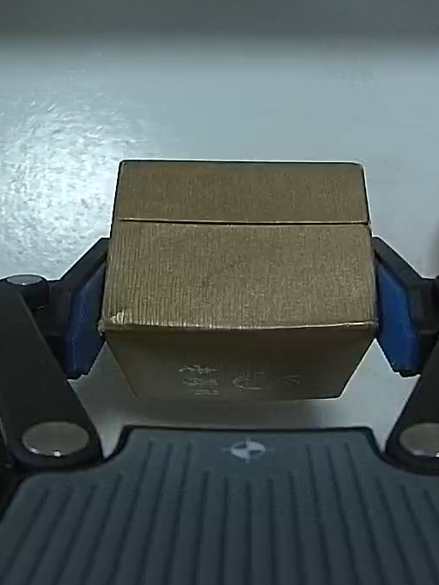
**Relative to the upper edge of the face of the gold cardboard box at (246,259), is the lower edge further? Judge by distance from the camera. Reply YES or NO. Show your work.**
Normal (right, down, forward): (0.01, -0.39, -0.92)
Result: NO

